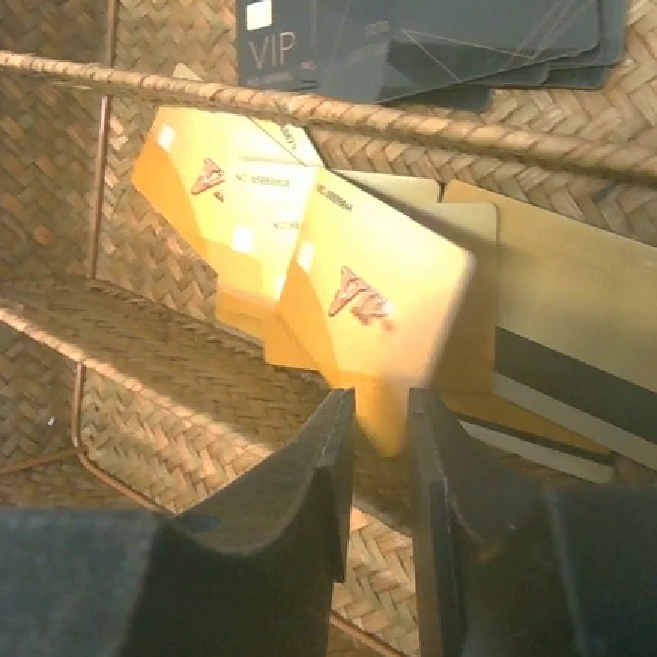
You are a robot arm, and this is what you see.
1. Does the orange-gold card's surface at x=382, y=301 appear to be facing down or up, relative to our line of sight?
up
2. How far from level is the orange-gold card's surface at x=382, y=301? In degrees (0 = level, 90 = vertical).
13°
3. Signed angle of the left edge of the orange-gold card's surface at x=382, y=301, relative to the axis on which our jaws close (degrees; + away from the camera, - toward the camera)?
37
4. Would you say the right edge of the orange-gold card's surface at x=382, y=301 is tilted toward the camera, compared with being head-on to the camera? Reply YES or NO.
YES
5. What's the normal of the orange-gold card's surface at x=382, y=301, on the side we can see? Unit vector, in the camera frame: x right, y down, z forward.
(-0.66, -0.11, -0.75)
